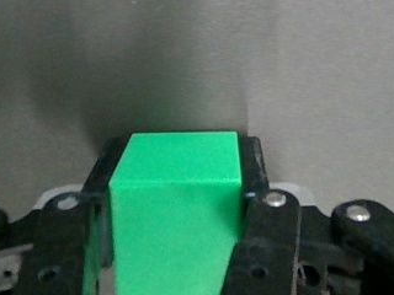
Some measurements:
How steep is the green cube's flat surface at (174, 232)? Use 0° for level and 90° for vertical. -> 6°.
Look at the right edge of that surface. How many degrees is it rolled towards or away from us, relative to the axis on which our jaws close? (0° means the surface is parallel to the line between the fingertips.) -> 3° away.
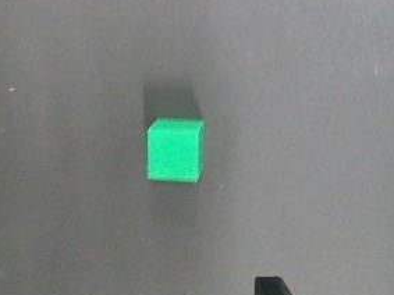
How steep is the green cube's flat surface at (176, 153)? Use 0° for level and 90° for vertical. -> 2°.
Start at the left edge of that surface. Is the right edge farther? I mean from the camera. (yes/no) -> No.
